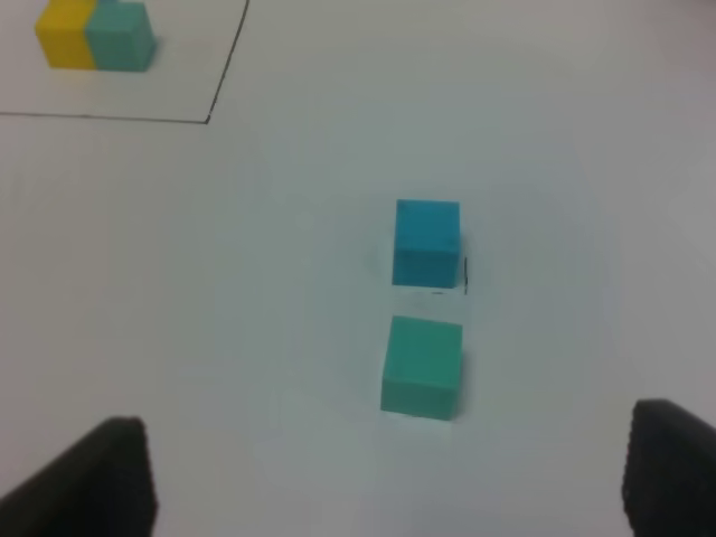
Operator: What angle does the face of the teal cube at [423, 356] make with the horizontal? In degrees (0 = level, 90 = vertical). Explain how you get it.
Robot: Normal (right, down, forward): [0.01, -0.57, -0.82]
Up: [0.02, -0.62, -0.79]
Result: 3°
